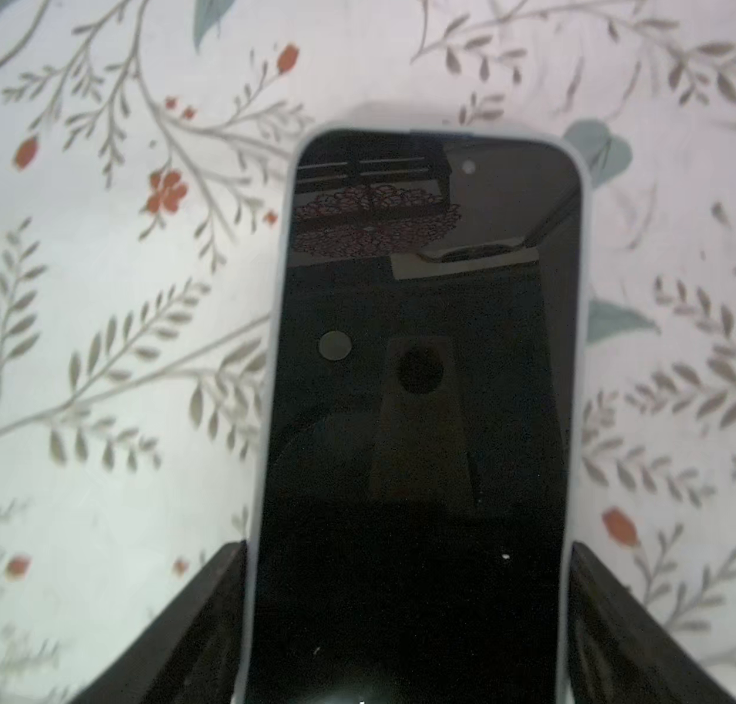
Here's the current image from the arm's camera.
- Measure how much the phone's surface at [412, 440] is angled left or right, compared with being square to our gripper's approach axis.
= 3° left
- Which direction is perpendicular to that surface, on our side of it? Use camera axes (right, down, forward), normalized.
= [-0.14, -0.06, -0.99]
